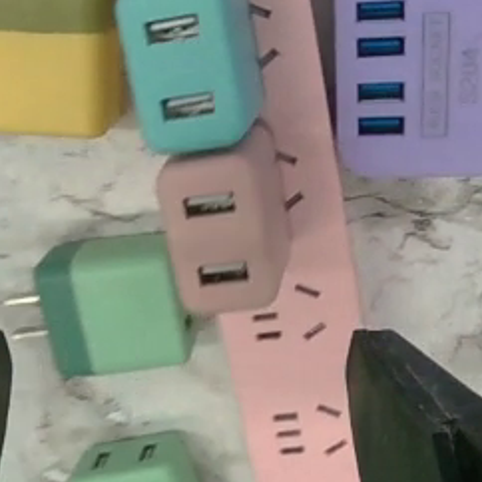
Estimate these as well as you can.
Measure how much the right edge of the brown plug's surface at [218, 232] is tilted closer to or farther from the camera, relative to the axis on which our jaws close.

closer to the camera by 9°

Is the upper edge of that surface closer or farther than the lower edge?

closer

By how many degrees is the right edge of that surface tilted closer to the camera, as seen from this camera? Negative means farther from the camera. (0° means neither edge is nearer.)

9

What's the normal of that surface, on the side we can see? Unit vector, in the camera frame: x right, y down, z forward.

[-0.12, 0.34, -0.93]

